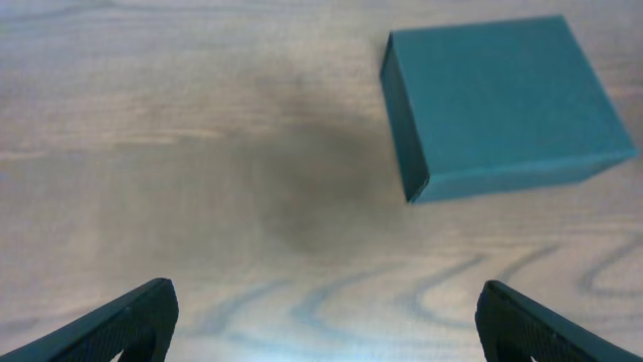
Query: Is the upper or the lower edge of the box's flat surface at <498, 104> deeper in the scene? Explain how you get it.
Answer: Normal (right, down, forward): [-0.01, -0.35, -0.94]
Result: upper
